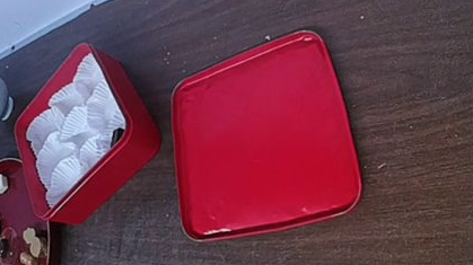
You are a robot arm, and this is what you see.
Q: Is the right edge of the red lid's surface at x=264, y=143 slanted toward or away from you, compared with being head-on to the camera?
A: toward
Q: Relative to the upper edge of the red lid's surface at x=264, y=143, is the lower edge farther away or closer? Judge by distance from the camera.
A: closer
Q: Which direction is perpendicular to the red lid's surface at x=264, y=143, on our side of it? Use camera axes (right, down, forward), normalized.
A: (-0.44, -0.27, -0.85)
